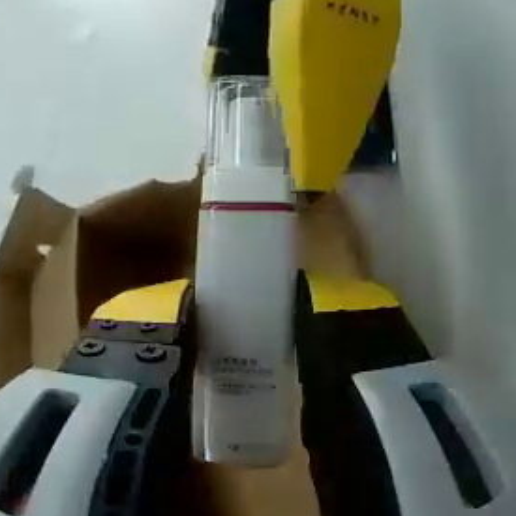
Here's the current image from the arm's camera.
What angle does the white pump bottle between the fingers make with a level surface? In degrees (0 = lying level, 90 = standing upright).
11 degrees
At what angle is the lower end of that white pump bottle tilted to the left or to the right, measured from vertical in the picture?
0 degrees
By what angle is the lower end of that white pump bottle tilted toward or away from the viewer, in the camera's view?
3 degrees toward
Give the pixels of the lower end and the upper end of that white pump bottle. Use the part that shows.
243,468 and 246,75
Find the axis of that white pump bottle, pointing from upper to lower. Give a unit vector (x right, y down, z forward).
[0.01, 1.00, -0.08]
